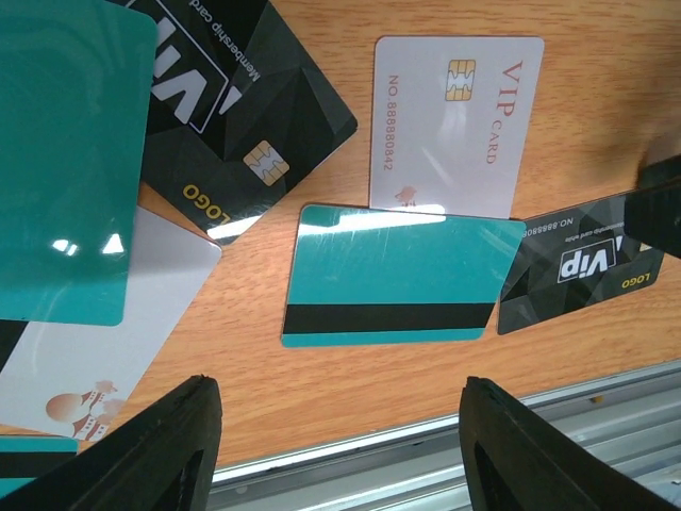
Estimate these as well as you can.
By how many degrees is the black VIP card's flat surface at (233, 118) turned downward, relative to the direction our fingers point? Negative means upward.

2

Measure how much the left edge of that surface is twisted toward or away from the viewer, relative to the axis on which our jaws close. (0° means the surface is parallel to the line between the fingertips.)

18° toward

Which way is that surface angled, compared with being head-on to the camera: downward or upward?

Down

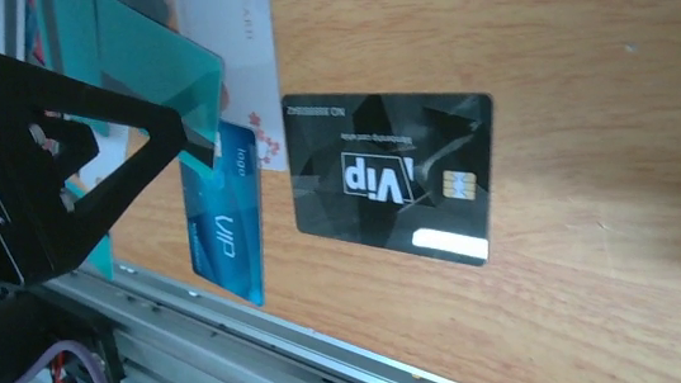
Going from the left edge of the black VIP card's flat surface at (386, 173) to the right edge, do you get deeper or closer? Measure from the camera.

Closer

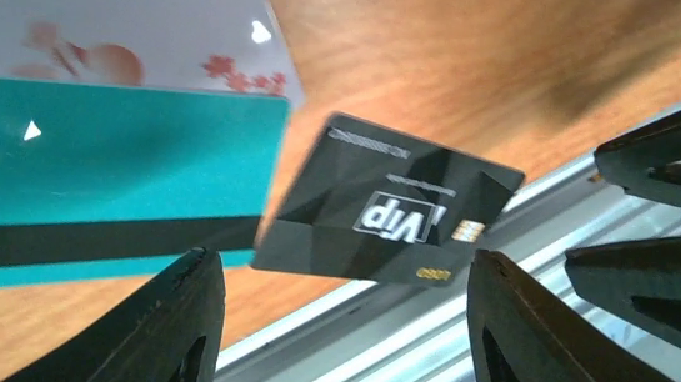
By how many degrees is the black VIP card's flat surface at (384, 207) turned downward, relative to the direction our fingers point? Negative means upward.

4

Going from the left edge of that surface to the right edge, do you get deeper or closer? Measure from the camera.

Deeper

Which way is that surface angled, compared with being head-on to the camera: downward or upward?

Down

